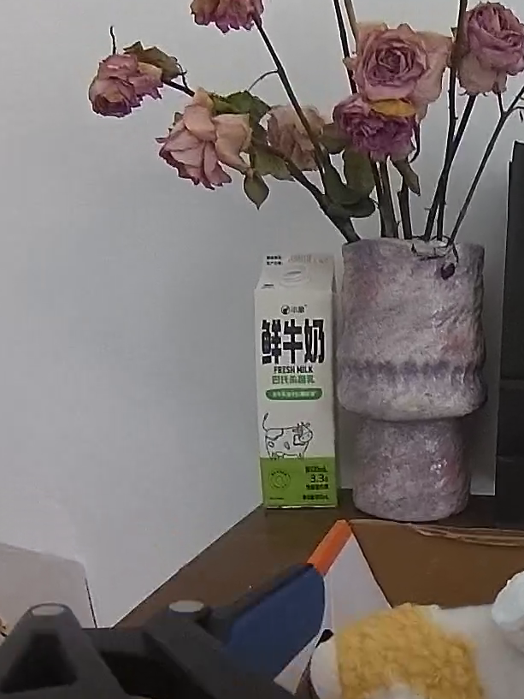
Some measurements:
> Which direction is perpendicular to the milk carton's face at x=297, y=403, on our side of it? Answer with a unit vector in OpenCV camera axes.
[-0.20, 0.06, -0.98]
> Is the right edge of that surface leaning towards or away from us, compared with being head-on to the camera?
towards
